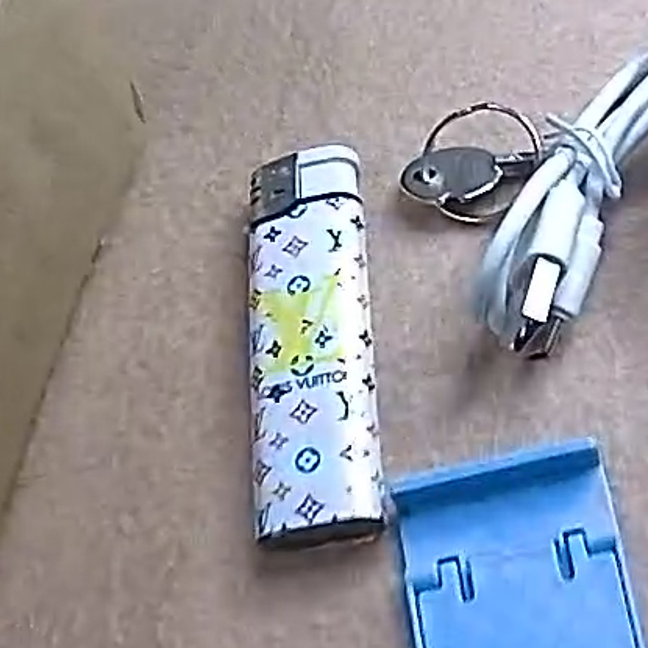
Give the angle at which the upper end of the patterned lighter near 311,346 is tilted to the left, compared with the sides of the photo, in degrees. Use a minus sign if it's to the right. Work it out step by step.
Ends: upper 303,145; lower 324,547
Result: 3
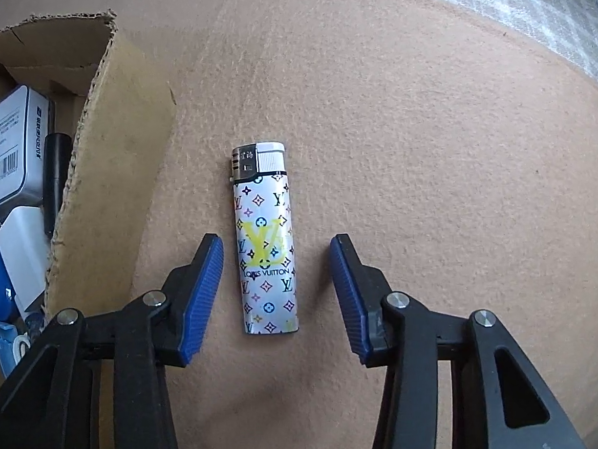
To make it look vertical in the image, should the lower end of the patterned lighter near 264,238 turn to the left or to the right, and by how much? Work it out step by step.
Ends: lower 271,333; upper 257,142
Result: Turn it 4° left.
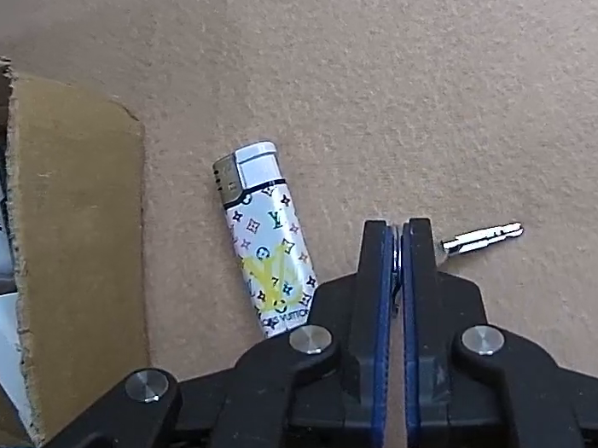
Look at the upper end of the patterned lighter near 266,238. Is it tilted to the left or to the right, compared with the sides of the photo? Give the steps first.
Ends: upper 240,146; lower 297,328
Result: Left.
